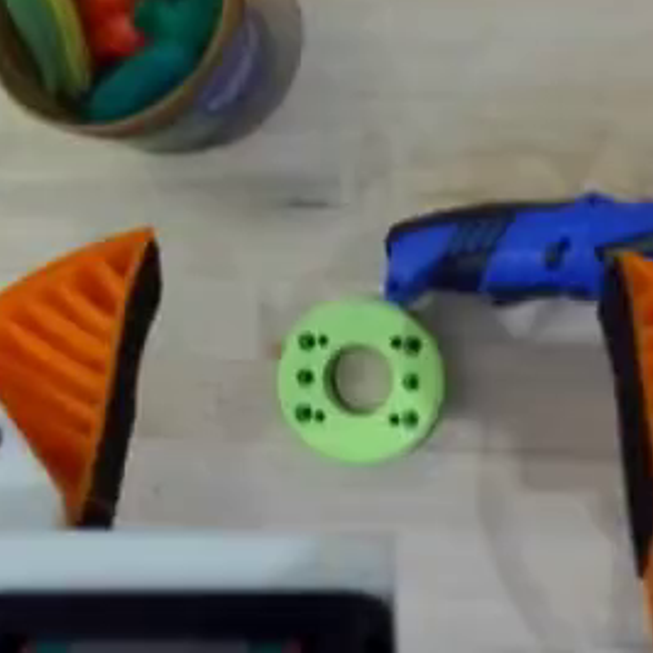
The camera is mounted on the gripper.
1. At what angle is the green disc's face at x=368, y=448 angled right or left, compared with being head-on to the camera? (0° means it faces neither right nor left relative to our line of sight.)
Left by 12 deg
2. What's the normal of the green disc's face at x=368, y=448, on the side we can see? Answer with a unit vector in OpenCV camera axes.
(-0.25, -0.03, -0.97)
